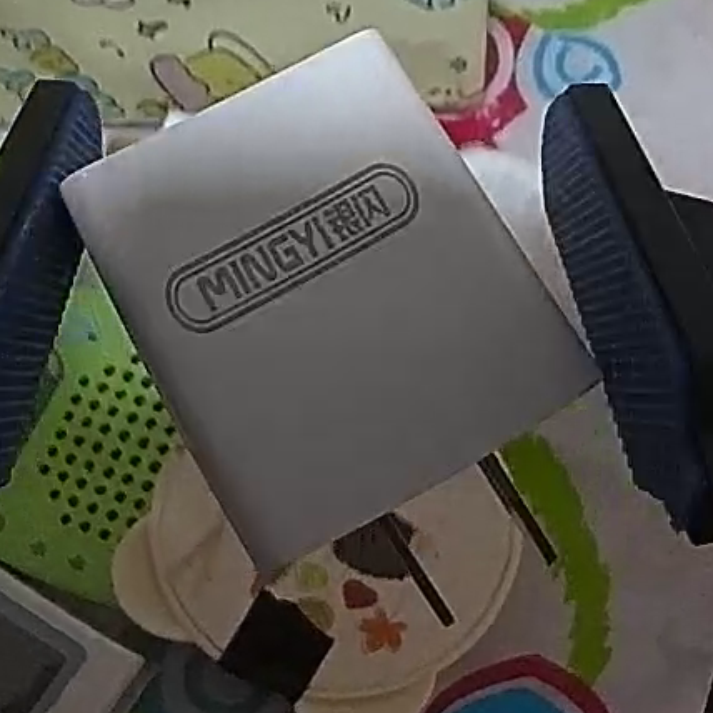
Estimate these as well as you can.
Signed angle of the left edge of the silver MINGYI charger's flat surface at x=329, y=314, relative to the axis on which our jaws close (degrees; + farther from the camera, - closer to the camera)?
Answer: 1
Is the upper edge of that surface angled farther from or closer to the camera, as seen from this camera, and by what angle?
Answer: Farther by 7 deg
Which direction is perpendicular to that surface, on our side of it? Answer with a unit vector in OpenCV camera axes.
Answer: x=0.01, y=-0.07, z=-1.00
